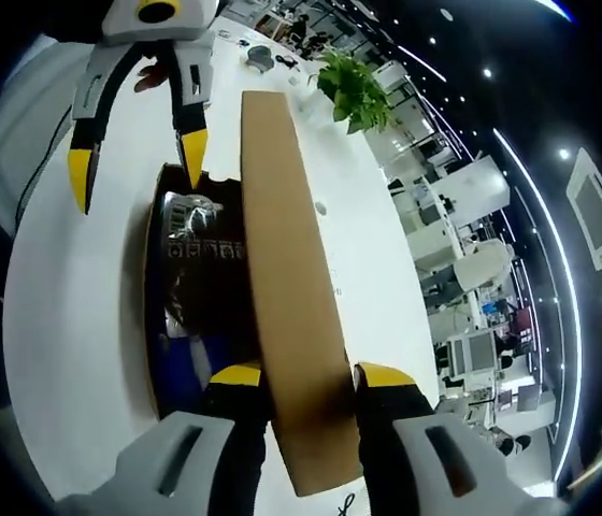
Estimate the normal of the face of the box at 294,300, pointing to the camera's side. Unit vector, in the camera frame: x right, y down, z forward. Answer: [0.19, -0.36, -0.91]
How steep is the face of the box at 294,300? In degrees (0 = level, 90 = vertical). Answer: 30 degrees
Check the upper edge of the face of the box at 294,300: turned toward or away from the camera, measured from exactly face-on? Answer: Away
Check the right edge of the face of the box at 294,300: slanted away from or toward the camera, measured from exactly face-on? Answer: Away
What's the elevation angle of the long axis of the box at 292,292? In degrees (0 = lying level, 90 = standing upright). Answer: 0 degrees
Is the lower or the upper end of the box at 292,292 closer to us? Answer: Lower
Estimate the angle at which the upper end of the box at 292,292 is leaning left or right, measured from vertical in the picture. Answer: 10 degrees left
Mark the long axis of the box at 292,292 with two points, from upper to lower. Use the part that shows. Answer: 262,89 and 331,491
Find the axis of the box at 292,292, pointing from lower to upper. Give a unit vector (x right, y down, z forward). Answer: [-0.17, -0.93, 0.33]
